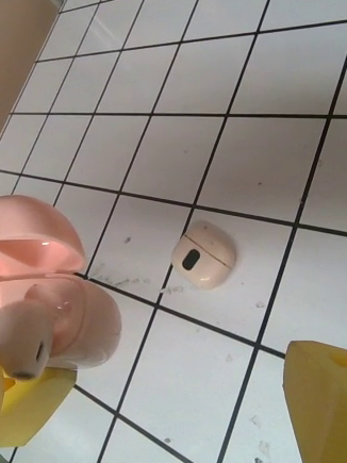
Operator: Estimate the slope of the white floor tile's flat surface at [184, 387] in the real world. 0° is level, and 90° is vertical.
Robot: 0 degrees
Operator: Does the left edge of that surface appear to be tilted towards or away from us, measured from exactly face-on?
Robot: away
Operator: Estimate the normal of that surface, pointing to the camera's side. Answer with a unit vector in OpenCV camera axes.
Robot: [-0.51, -0.34, -0.79]
